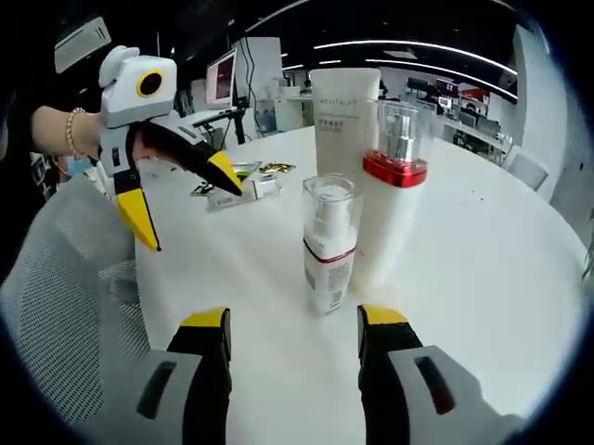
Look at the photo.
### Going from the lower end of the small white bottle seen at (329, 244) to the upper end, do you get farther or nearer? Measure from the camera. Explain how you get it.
Ends: upper (330, 174); lower (325, 314)
Axis, lower to upper (right, down, forward): [-0.07, -0.85, -0.52]
Result: Nearer

